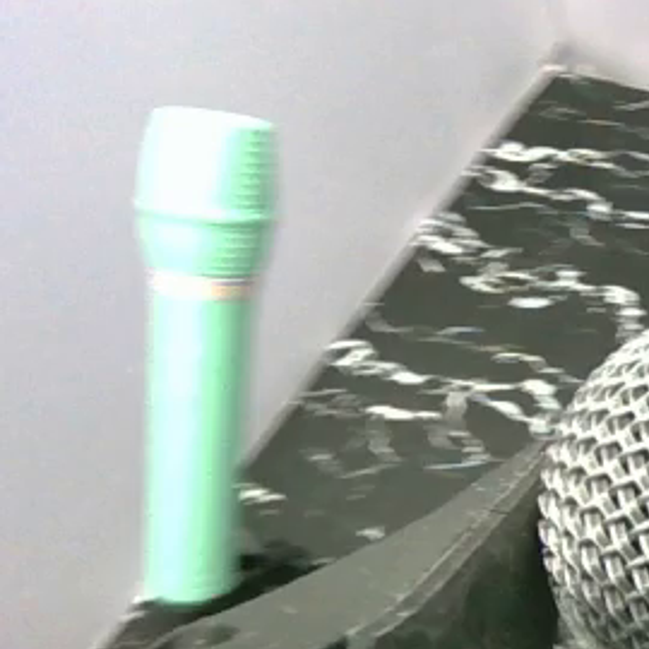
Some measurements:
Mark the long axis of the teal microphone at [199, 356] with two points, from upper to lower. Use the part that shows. [217, 112] and [183, 605]
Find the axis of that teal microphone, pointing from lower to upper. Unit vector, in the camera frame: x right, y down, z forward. x=0.10, y=-0.96, z=-0.27
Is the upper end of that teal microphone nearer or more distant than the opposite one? nearer
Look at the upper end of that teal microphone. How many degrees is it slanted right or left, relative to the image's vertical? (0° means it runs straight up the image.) right by 4 degrees
